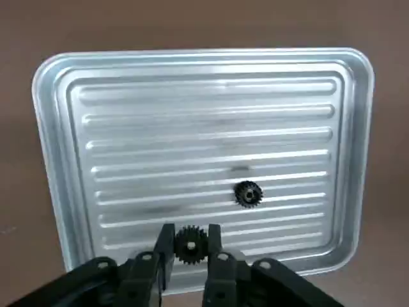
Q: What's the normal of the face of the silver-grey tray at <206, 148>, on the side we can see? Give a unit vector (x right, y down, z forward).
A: x=0.14, y=0.20, z=-0.97
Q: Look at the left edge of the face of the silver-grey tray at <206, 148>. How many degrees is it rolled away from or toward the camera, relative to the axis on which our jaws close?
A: 9° toward the camera
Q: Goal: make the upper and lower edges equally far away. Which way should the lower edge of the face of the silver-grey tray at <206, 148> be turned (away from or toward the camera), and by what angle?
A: turn it 10° toward the camera
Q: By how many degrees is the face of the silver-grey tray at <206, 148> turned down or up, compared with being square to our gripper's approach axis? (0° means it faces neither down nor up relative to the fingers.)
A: 5° down
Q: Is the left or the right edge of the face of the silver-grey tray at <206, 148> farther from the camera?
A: the right edge
